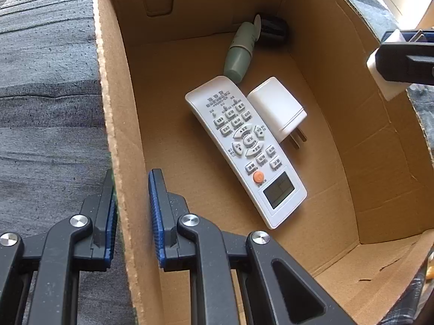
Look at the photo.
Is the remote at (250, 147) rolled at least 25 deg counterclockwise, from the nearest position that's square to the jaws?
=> yes
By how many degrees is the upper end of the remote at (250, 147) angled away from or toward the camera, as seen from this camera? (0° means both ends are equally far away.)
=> toward by 2 deg
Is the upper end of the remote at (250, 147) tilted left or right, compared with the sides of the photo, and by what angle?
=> left by 32 deg
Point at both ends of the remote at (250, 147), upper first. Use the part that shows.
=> (204, 80) and (290, 218)
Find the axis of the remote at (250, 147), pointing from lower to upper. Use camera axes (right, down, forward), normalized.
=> [-0.53, -0.85, 0.00]
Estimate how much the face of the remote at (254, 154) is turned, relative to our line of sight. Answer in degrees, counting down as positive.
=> -14
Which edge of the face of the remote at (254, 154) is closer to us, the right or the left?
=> left
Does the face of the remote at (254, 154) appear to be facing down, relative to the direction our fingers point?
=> no
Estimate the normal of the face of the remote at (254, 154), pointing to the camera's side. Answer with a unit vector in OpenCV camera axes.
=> [0.29, -0.18, -0.94]
